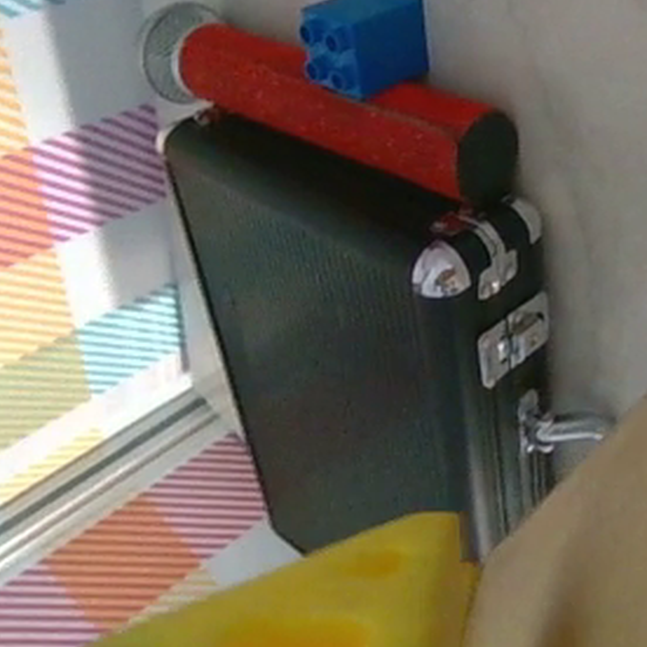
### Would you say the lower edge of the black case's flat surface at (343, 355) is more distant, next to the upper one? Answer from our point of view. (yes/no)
yes

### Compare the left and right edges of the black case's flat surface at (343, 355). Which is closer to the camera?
right

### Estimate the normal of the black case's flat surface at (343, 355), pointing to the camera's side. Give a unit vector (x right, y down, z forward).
(-0.76, 0.49, -0.43)

